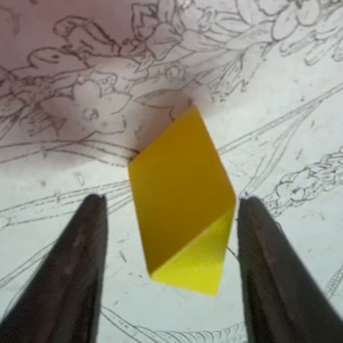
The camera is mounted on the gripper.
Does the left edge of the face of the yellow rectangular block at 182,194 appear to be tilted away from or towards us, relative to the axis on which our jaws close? away from us
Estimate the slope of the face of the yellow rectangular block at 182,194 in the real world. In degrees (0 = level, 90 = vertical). 90°
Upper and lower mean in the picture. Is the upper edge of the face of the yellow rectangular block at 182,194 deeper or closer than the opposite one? deeper
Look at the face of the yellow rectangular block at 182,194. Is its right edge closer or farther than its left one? closer
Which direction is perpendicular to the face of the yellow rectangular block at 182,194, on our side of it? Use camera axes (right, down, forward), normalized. [-0.59, -0.33, -0.74]
